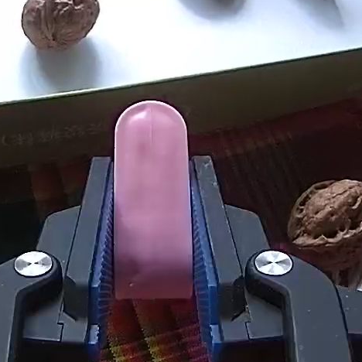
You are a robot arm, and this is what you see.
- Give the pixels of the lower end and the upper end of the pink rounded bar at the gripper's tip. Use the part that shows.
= (148, 299) and (154, 101)
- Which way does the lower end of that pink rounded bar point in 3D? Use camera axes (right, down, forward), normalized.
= [0.00, 0.95, -0.31]
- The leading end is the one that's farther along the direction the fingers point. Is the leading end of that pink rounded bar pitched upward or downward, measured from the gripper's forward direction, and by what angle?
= 41° upward
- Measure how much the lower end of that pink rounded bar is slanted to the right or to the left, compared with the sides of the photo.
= 2° to the left
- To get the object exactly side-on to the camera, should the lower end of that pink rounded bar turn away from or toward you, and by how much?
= Turn it 17° away from me
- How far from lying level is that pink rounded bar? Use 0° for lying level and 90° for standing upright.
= 7°
